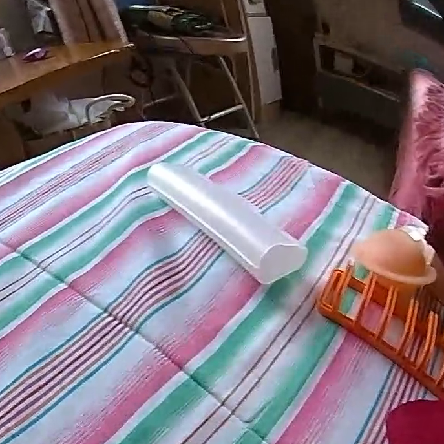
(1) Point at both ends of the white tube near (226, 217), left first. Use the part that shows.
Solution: (151, 166) and (295, 276)
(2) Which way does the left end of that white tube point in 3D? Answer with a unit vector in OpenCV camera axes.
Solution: x=-0.62, y=-0.45, z=0.64
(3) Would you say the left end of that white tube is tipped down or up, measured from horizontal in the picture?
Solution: Up
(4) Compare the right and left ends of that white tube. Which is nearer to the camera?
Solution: Right
